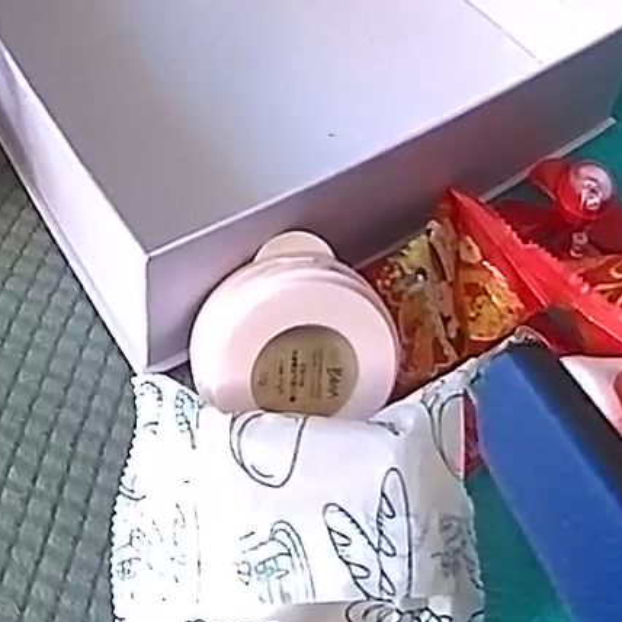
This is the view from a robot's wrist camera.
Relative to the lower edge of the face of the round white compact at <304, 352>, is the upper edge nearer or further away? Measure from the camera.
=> Nearer.
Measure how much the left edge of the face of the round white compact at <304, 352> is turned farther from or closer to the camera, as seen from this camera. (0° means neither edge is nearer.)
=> Closer by 12 degrees.
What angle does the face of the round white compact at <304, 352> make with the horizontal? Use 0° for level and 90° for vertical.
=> 46 degrees.
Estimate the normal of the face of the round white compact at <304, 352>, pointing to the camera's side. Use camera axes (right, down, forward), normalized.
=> (0.20, 0.24, -0.95)
